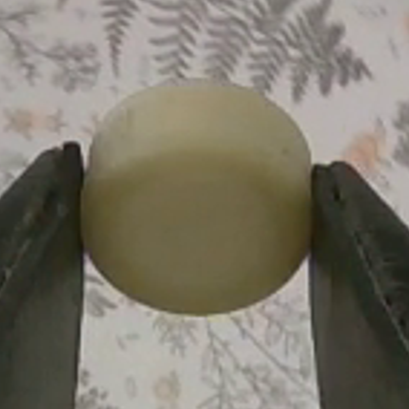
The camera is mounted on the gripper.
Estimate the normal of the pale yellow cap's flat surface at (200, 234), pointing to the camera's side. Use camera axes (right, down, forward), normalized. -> (0.02, 0.61, -0.79)
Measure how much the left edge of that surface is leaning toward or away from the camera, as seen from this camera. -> 1° toward
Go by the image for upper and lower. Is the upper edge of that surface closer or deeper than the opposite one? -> closer
